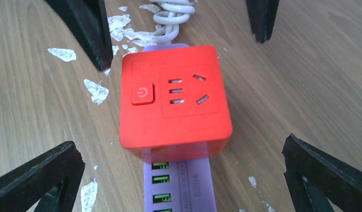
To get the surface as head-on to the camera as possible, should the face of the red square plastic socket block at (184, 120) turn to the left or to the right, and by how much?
turn it right by 1 deg

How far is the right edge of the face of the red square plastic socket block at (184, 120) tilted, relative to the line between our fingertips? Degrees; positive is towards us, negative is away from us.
1

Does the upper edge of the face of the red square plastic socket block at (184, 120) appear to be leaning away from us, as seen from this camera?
yes

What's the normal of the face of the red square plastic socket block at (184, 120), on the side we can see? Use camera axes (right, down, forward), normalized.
x=-0.03, y=-0.36, z=-0.93

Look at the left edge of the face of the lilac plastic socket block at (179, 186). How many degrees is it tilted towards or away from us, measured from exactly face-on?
away by 1 deg

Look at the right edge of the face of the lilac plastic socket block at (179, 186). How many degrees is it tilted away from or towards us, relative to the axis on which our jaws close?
0 deg

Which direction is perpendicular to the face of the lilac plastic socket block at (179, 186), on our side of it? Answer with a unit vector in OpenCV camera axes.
x=-0.01, y=-0.38, z=-0.92

